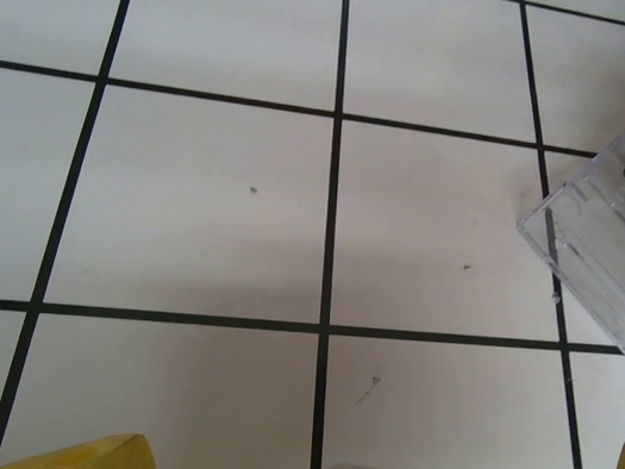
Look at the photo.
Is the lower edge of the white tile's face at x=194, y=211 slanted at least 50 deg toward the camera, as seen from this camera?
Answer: No.
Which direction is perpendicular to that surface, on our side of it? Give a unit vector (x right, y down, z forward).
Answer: [0.07, -0.44, -0.89]
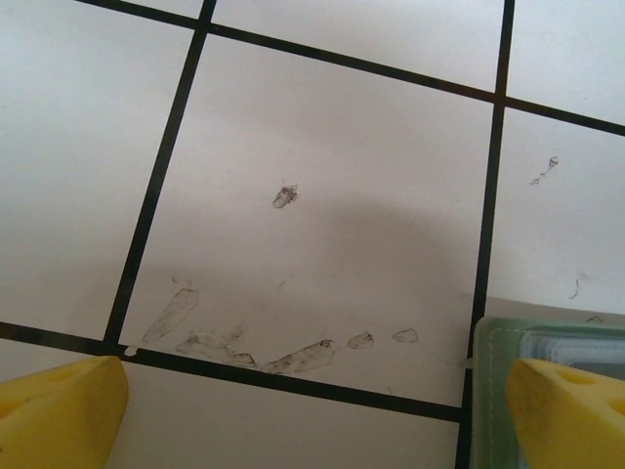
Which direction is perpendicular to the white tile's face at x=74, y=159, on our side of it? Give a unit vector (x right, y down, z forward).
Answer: [0.11, -0.19, -0.98]
